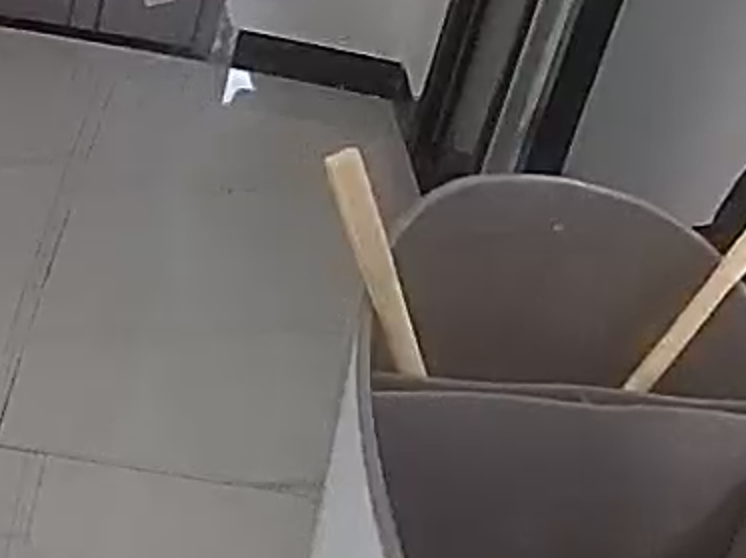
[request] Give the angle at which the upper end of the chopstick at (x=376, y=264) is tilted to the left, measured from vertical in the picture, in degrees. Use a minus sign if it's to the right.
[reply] 18
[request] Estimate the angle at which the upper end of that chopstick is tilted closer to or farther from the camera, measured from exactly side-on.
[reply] closer to the camera by 26 degrees
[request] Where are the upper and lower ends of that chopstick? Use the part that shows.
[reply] (x=339, y=149) and (x=413, y=379)
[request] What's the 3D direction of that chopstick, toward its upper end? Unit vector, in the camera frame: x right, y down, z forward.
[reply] (-0.28, -0.85, -0.44)
